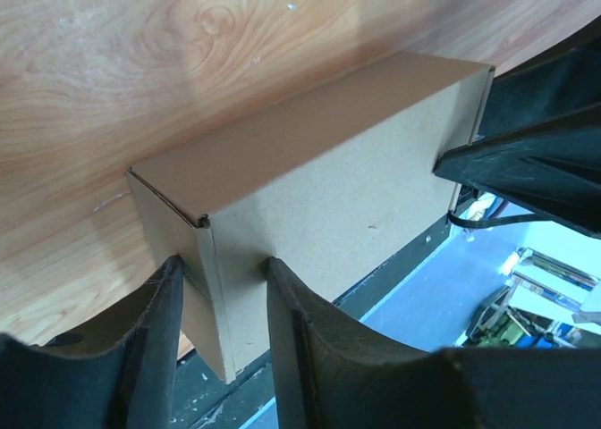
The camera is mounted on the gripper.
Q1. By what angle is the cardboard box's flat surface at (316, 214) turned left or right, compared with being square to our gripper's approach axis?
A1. 38 degrees right

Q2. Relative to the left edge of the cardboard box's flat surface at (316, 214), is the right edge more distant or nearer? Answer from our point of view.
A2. more distant

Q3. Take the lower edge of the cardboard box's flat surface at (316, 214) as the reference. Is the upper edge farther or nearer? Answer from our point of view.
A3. nearer

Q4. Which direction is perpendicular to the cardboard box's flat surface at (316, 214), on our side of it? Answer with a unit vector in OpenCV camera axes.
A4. x=0.71, y=0.41, z=-0.58

